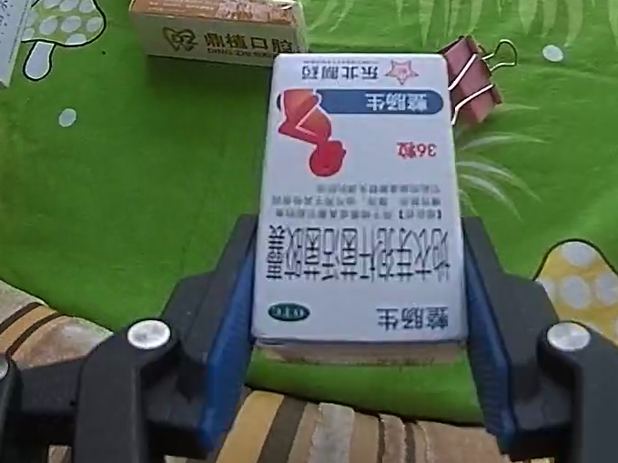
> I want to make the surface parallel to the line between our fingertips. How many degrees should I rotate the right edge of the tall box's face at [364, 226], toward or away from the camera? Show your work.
Normal (right, down, forward): x=-0.10, y=-0.29, z=-0.95
Line between the fingertips: x=1.00, y=0.01, z=-0.09
Result: turn it away from the camera by 1 degree
